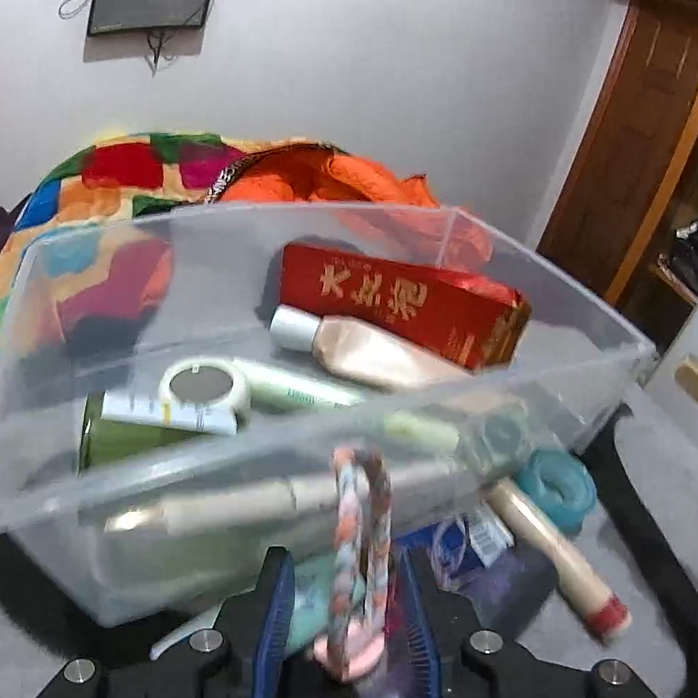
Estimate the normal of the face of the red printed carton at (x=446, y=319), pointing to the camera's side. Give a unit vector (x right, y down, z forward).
x=-0.29, y=0.38, z=-0.88
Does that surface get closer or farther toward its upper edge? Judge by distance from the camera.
closer
